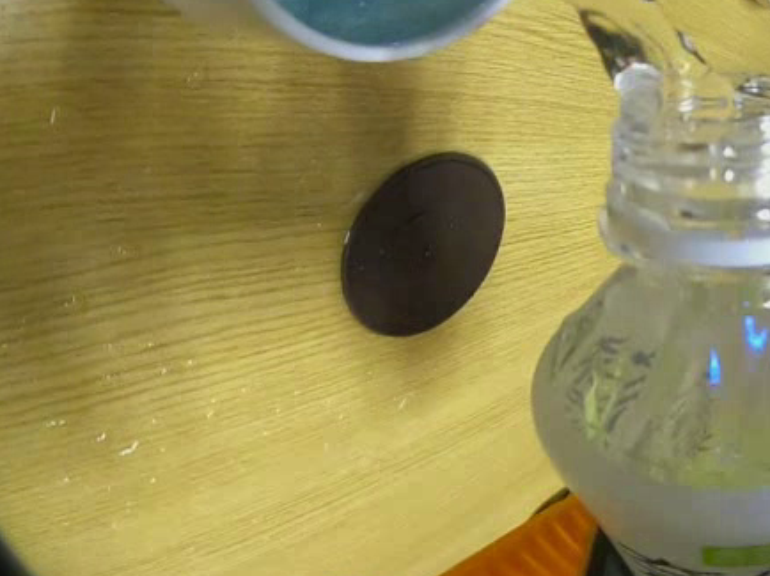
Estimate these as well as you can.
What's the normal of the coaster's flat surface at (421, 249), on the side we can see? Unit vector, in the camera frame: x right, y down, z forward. [0.65, 0.45, -0.61]
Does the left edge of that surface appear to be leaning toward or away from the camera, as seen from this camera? toward
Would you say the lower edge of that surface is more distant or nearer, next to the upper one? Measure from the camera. more distant
